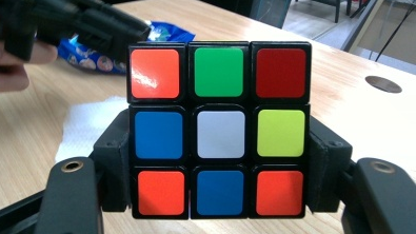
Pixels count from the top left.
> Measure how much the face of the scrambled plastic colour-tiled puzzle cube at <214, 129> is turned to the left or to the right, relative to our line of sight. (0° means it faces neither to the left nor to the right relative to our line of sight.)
Right by 6 deg
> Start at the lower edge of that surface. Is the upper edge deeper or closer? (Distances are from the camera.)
Closer
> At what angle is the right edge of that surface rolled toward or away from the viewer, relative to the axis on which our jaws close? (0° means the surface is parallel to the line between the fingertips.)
0 deg
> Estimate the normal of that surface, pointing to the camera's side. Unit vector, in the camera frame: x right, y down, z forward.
[0.07, 0.17, -0.98]
